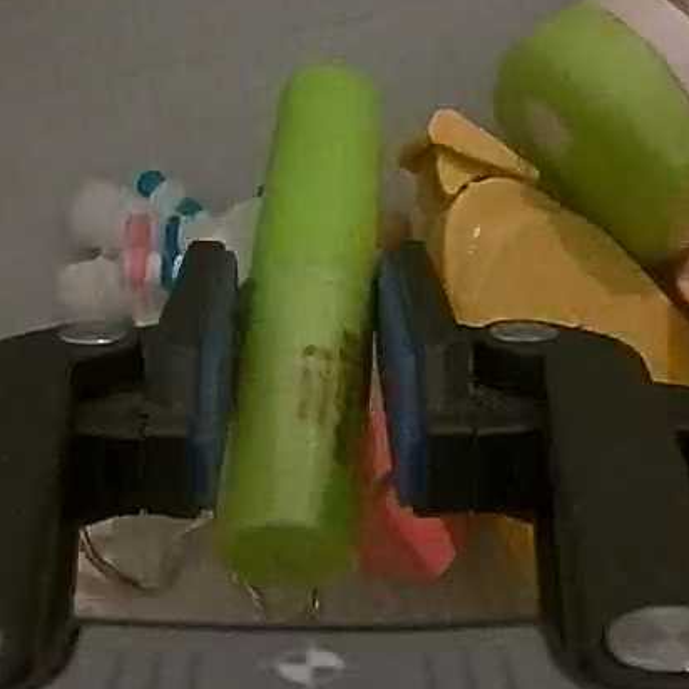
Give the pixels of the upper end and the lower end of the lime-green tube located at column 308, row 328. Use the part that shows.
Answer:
column 333, row 62 and column 283, row 593
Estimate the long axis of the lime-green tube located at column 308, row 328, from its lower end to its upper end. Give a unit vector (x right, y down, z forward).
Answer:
(0.06, -0.85, 0.53)
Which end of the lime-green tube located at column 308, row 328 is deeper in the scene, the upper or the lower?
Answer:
The upper end.
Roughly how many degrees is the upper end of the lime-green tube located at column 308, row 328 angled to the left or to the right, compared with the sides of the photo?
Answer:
To the right by 5°.
